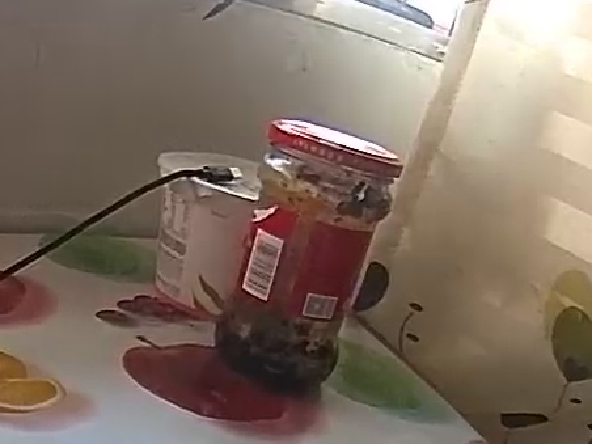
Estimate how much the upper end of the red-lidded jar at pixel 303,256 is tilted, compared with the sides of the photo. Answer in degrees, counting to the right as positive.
17
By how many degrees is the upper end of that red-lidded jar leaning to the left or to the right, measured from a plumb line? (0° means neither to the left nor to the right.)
1° to the left
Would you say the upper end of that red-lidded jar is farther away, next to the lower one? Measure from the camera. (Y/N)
N
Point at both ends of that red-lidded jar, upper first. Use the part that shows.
340,131 and 265,383
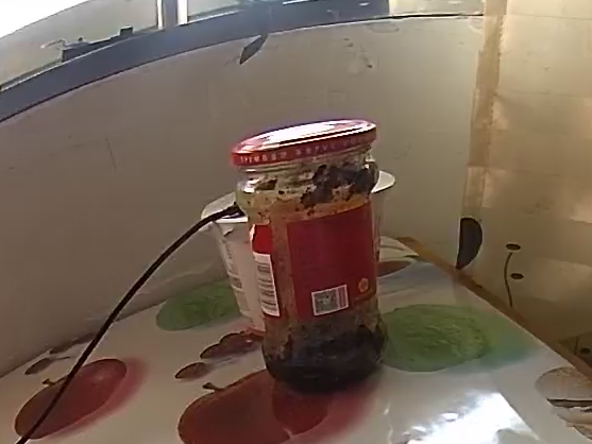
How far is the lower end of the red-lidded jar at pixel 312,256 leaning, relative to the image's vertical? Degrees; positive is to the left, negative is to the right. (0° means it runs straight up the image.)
-5
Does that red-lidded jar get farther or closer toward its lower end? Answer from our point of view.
farther
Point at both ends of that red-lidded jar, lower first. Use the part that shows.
327,390 and 304,124
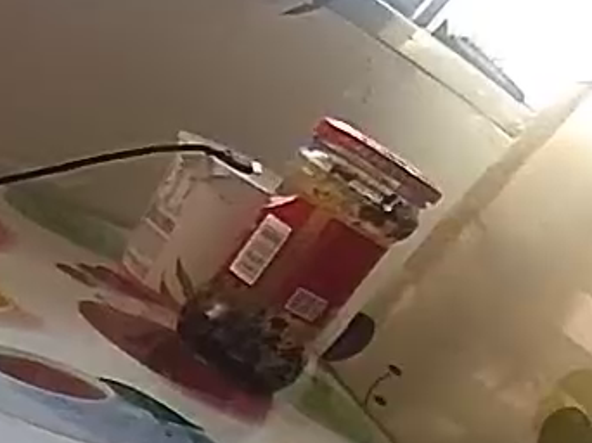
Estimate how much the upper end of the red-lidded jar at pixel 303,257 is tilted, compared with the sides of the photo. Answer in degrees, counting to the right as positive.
34
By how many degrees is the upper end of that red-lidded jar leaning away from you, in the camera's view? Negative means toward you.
-7
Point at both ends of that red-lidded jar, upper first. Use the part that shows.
383,145 and 227,373
